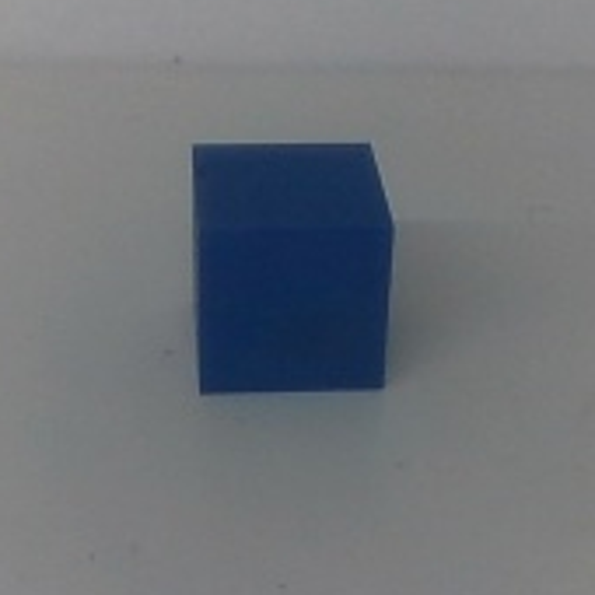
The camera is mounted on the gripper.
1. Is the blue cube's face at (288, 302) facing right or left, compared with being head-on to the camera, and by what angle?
Right by 4°.
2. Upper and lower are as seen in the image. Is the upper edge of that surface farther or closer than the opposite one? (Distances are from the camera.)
Closer.
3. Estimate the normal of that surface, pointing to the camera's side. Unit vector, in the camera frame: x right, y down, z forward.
[0.06, 0.56, -0.82]
